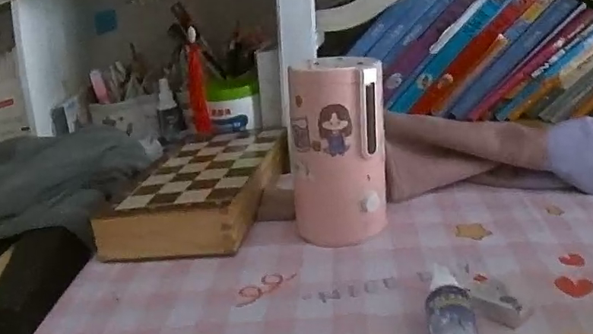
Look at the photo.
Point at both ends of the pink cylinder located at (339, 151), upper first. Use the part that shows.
(332, 57) and (348, 245)
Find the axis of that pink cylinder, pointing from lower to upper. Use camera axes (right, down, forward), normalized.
x=-0.13, y=-0.94, z=-0.31
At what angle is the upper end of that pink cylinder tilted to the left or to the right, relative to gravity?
Left by 2°.
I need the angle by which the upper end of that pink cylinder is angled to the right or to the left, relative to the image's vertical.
Left by 5°.
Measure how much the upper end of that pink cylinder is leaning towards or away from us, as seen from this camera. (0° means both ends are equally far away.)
Towards by 17°.
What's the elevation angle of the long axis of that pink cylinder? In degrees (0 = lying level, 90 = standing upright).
88°.
